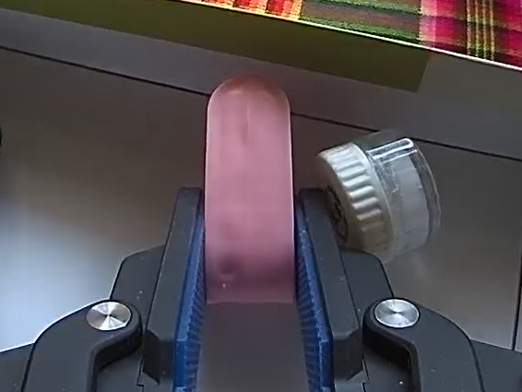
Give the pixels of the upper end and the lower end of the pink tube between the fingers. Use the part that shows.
(247, 76) and (248, 303)
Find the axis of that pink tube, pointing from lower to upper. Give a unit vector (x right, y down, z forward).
[-0.02, -0.96, 0.26]
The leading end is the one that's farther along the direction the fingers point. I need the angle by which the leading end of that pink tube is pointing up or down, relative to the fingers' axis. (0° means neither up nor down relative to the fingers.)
47 deg up.
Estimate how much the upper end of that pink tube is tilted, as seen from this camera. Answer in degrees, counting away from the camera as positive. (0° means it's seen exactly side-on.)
16
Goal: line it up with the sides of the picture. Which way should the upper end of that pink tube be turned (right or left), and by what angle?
0 deg.
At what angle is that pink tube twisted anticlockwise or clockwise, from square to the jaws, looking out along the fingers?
0 deg.
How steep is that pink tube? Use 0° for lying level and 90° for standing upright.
8 deg.
